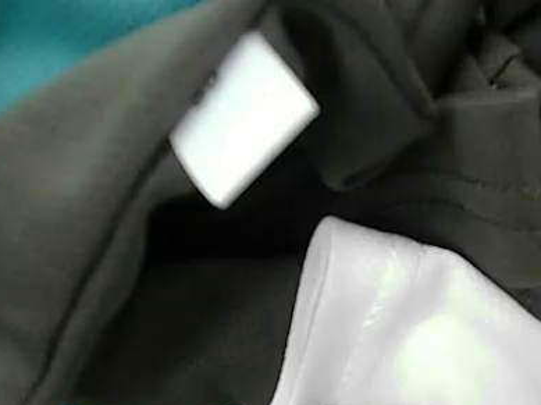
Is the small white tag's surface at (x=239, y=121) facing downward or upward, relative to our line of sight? Upward.
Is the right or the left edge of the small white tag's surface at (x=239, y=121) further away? The left edge.
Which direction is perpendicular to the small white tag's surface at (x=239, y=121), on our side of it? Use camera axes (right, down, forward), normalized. (-0.37, -0.31, -0.88)
